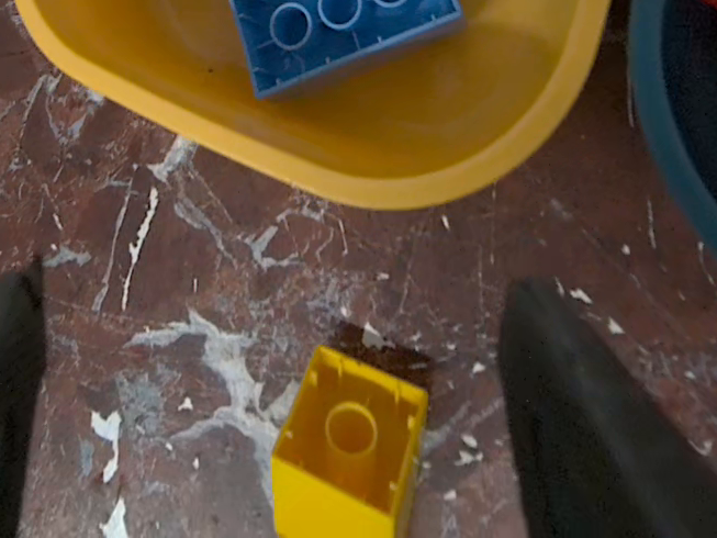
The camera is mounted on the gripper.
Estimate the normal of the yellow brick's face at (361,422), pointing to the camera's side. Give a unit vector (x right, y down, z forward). (0.06, -0.70, -0.71)
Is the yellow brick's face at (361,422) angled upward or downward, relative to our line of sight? Up
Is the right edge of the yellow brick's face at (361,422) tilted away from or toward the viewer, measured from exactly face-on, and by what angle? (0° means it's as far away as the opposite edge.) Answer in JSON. {"direction": "away", "degrees": 5}
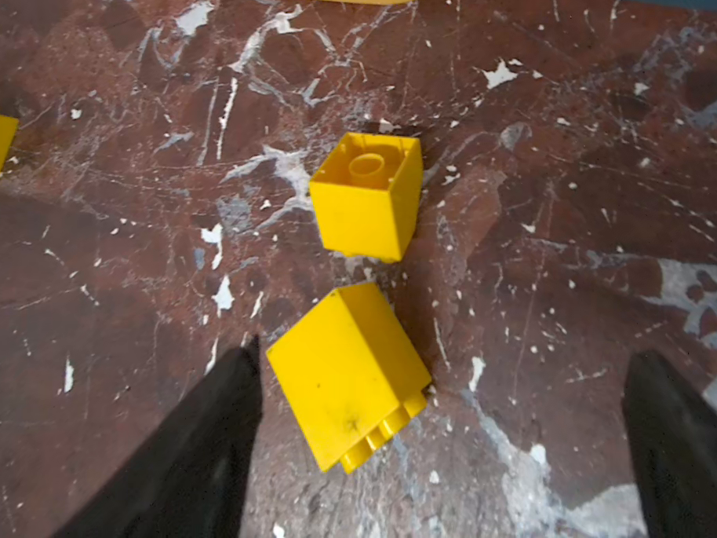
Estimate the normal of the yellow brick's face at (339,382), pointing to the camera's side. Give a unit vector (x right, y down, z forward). (-0.42, 0.05, -0.90)
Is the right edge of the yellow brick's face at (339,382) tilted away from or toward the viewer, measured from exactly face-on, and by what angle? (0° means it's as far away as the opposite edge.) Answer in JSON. {"direction": "toward", "degrees": 27}
